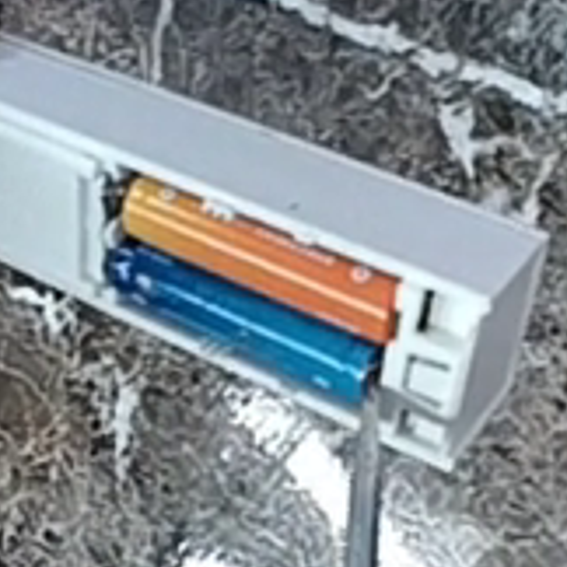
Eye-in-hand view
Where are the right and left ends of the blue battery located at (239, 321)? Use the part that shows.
(370, 379) and (108, 262)
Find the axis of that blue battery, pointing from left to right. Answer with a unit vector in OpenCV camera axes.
(0.84, 0.35, -0.42)
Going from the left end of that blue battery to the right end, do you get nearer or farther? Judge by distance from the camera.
nearer
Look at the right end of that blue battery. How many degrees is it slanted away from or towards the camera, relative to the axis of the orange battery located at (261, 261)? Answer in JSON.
{"direction": "towards", "degrees": 2}
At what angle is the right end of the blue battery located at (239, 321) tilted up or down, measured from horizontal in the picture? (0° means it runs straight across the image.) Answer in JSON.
{"direction": "down", "degrees": 24}
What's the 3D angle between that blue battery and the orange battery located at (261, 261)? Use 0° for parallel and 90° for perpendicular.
2 degrees
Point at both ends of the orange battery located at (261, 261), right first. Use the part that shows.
(400, 318) and (122, 203)
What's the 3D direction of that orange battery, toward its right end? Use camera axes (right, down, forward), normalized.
(0.85, 0.36, -0.38)
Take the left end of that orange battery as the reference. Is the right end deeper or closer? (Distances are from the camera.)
closer
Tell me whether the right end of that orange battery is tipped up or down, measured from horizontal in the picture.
down
